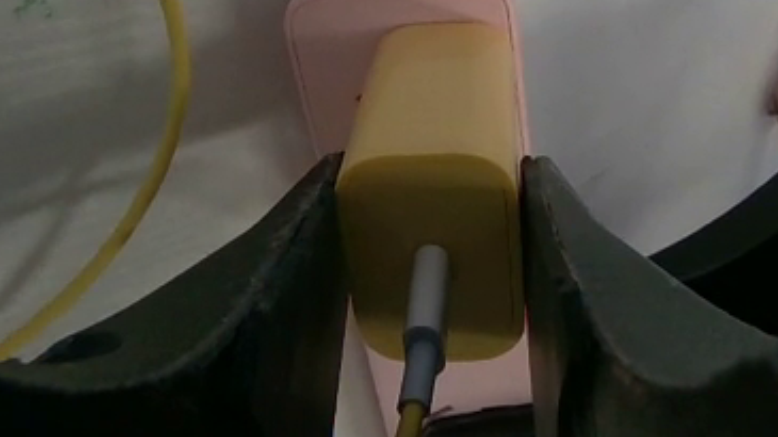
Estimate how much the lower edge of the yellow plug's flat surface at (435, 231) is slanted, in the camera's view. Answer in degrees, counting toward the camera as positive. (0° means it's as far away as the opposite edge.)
-37
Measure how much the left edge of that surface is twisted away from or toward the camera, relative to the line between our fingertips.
away by 4°
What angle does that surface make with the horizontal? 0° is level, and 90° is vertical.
51°
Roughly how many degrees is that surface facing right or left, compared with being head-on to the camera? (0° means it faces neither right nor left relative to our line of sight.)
left by 8°
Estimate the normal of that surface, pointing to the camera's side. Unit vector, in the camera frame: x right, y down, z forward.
(-0.16, 0.58, -0.80)
